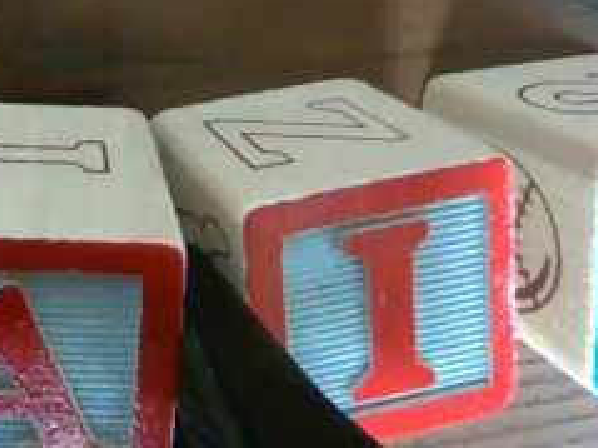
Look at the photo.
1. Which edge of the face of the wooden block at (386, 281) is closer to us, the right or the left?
The left edge
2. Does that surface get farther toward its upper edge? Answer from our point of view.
No
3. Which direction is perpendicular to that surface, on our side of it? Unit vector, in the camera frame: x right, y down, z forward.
x=0.44, y=0.35, z=-0.83
